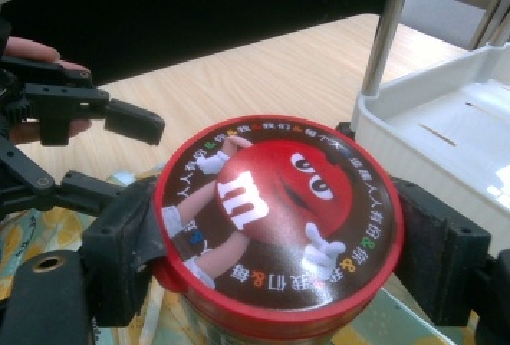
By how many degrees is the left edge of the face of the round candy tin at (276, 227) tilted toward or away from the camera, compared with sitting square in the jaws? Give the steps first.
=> Normal (right, down, forward): (0.07, -0.63, -0.78)
Line between the fingertips: (1.00, 0.01, 0.05)
Result: 1 degree toward
